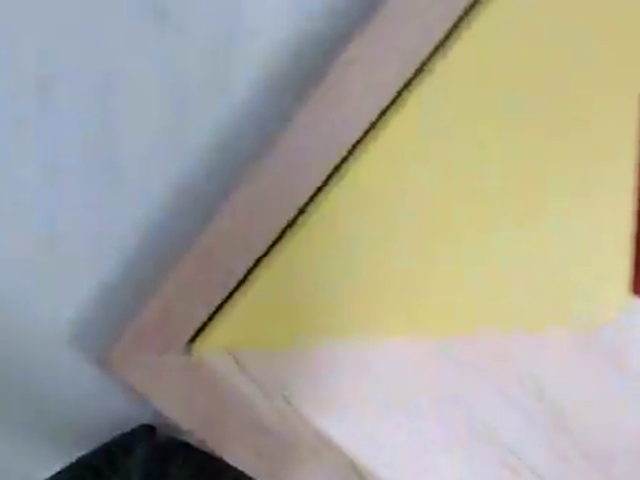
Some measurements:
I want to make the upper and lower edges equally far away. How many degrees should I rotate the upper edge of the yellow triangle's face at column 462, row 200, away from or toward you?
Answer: Turn it away from me by 3°.
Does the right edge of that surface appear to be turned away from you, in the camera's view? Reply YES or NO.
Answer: YES
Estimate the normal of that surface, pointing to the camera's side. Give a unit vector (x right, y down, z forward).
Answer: [0.23, 0.08, -0.97]
